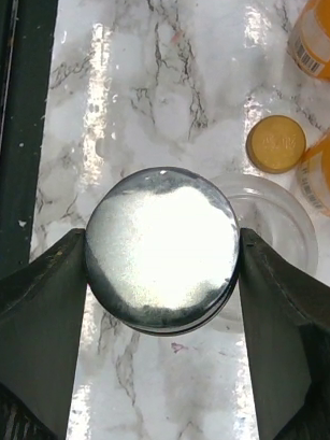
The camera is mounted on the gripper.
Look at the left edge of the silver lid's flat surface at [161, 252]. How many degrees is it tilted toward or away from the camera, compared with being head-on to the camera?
Away by 5 degrees
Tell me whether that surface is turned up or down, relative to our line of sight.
Up
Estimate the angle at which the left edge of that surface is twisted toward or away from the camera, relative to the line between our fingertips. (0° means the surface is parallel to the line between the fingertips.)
Away by 2 degrees
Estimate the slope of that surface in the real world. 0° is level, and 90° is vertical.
12 degrees
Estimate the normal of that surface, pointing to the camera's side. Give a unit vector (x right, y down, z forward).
x=-0.09, y=-0.22, z=-0.97
